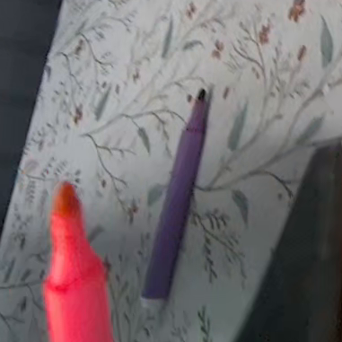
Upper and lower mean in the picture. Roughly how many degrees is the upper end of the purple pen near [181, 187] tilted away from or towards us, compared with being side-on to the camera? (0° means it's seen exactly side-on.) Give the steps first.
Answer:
Ends: upper [205, 89]; lower [152, 300]
Axis, lower to upper (right, down, forward): x=0.21, y=-0.97, z=-0.12
Result: Towards by 8 degrees
